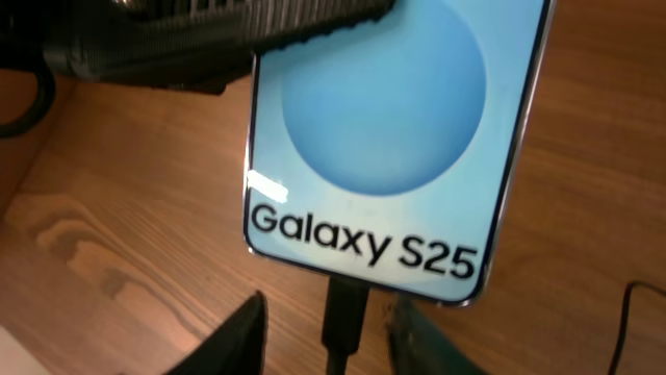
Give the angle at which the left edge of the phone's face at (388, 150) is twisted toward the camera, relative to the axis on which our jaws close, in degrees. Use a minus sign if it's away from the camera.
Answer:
-17
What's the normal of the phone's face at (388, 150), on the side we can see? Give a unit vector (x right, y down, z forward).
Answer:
[-0.29, 0.17, -0.94]
